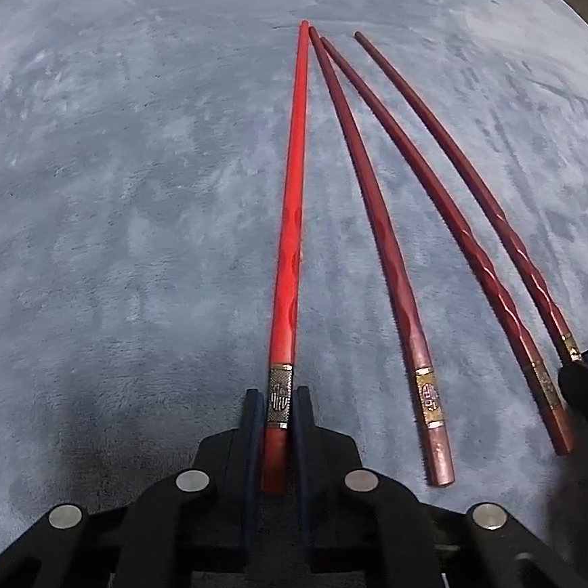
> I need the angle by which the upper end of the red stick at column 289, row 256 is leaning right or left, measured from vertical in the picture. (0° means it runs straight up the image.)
4° right
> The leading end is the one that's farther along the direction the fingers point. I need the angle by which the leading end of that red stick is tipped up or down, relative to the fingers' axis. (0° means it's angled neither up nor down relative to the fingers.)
50° up
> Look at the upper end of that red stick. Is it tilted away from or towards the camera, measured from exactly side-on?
Away
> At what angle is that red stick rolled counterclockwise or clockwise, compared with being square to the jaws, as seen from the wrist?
5° clockwise
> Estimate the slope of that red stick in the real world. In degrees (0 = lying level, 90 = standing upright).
0°
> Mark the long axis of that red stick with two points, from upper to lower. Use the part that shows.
column 304, row 20 and column 271, row 493
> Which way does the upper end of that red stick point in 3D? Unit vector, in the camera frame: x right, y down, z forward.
(0.06, -0.91, 0.42)
